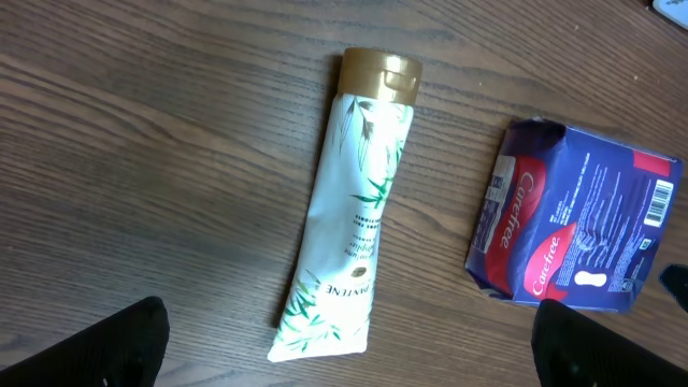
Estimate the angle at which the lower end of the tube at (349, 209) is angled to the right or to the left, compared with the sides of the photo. 13° left
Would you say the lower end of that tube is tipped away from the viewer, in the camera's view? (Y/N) Y
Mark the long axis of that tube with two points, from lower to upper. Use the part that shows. (312, 371) and (385, 52)
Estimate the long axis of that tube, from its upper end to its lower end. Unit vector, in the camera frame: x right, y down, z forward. [-0.21, 0.94, 0.26]
